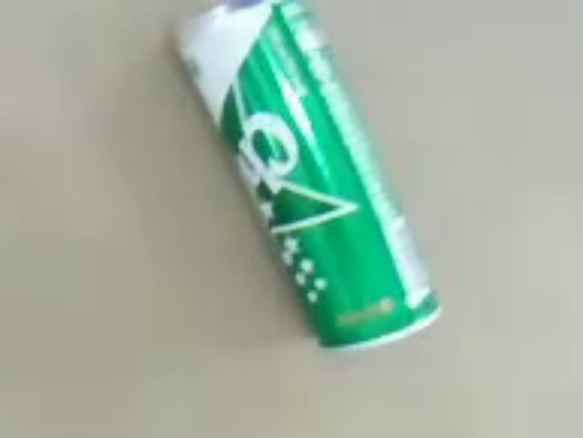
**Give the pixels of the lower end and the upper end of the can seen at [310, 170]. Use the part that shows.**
[389, 343] and [220, 3]

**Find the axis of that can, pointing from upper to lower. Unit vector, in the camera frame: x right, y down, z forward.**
[0.41, 0.90, 0.12]

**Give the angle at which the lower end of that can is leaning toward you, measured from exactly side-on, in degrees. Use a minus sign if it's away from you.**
-5

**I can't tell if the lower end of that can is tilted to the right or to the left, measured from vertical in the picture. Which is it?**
To the right.

